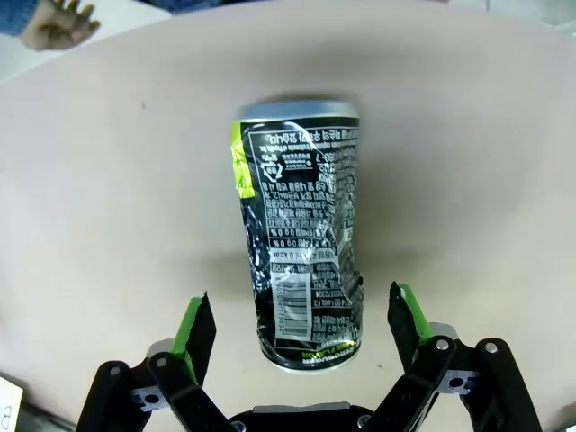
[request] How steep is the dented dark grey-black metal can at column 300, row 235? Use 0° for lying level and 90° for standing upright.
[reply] 2 degrees
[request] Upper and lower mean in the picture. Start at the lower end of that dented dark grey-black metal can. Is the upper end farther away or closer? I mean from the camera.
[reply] closer
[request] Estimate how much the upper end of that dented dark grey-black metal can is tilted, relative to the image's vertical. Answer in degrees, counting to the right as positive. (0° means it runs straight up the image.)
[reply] -2
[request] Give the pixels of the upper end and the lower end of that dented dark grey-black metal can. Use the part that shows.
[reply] column 294, row 100 and column 305, row 371
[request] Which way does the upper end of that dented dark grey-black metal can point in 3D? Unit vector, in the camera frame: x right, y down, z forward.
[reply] x=-0.05, y=-0.97, z=-0.25
